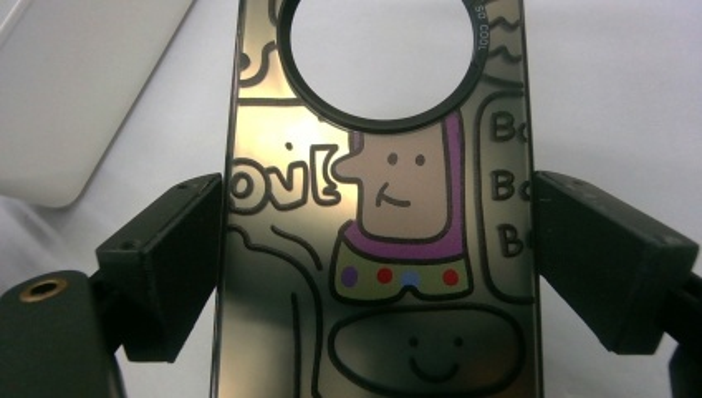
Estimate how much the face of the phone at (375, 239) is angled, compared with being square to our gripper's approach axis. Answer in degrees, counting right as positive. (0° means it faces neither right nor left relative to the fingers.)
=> -1
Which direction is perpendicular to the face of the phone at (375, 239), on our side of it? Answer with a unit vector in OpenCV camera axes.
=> [-0.01, -0.15, -0.99]
